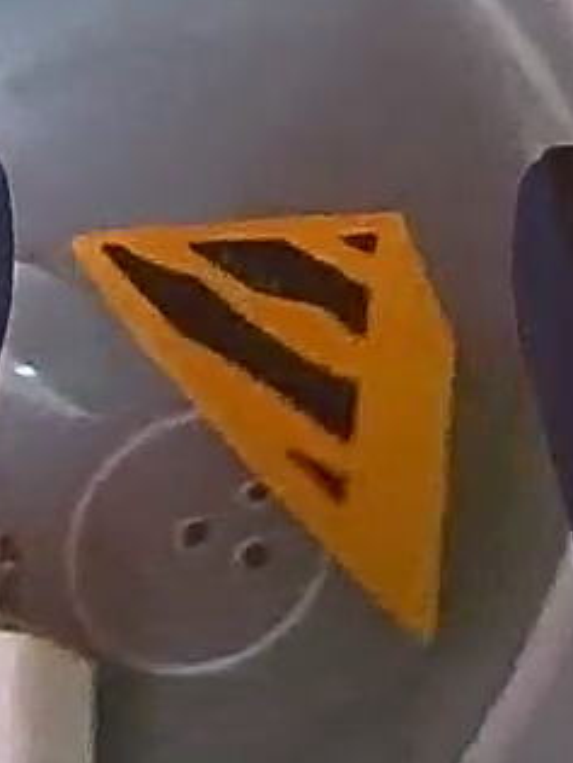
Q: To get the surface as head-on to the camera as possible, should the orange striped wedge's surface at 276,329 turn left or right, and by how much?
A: Turn it right by 17°.
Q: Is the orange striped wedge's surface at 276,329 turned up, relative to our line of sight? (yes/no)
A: Yes.
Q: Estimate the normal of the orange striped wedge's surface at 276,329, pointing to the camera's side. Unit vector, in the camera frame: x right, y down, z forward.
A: x=-0.26, y=-0.46, z=-0.85
